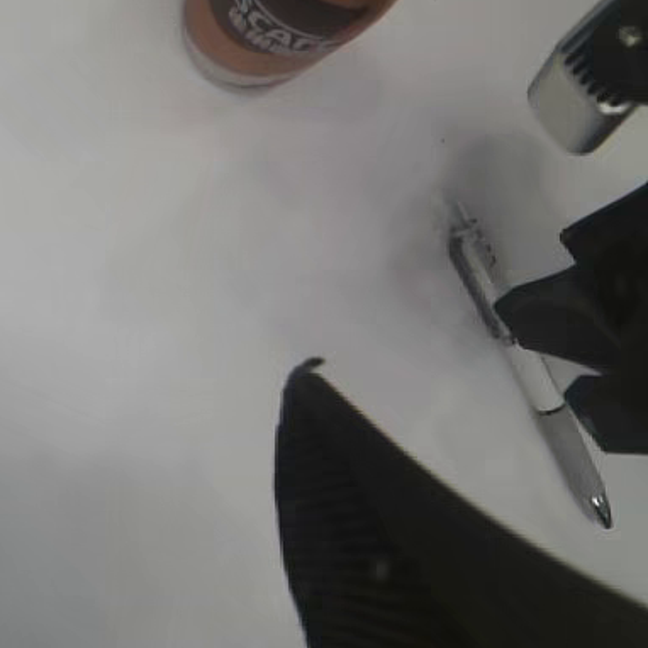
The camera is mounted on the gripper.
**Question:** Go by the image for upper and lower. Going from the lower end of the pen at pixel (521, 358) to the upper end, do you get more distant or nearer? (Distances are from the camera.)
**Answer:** nearer

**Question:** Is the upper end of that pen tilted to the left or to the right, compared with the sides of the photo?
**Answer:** left

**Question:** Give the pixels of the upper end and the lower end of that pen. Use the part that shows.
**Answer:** (443, 209) and (608, 528)

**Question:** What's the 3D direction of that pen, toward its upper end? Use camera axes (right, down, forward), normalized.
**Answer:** x=-0.43, y=-0.87, z=-0.24

